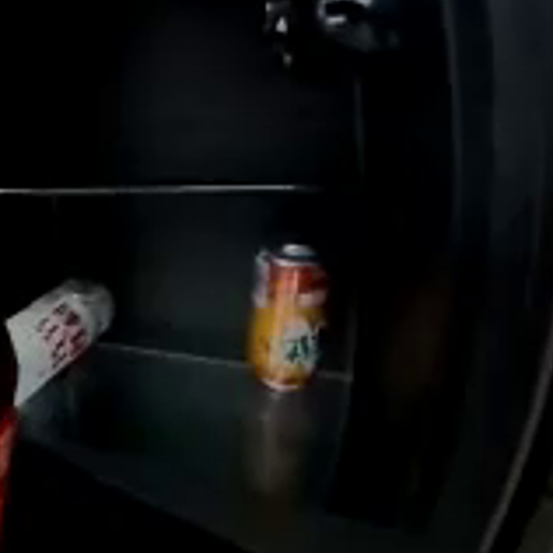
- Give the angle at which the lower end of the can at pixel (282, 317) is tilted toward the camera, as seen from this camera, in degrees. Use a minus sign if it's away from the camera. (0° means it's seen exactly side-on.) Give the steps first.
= Ends: lower (273, 390); upper (287, 245)
Axis, upper to lower (right, down, forward): [-0.06, 0.94, 0.33]
Result: -23
